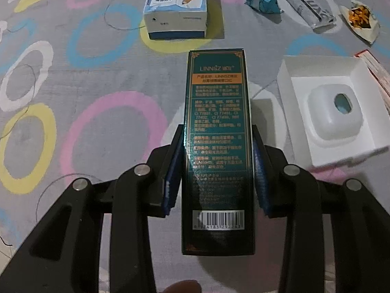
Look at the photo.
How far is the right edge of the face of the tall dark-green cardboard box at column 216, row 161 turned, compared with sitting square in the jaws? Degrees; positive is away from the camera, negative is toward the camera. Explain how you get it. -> Normal (right, down, forward): [-0.15, -0.20, -0.97]
Line between the fingertips: [1.00, 0.02, -0.09]
Result: -4
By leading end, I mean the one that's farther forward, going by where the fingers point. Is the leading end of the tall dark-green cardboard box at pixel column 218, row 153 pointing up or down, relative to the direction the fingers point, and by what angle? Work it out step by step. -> Ends: upper column 217, row 48; lower column 218, row 256
Axis, lower to upper (right, down, forward): [0.04, -0.98, 0.20]
Fingers: [0.08, -0.56, 0.82]
Result: 44° up
